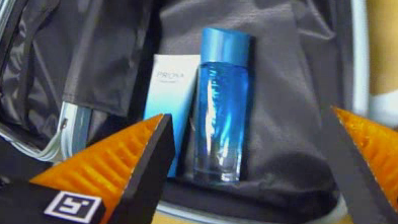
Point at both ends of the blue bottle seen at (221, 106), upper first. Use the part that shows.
(229, 29) and (214, 183)
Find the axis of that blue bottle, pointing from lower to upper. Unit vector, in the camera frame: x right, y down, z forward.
[0.10, -0.99, -0.04]
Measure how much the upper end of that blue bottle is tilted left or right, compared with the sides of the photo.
5 degrees right
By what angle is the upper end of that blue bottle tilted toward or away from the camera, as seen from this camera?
1 degree toward
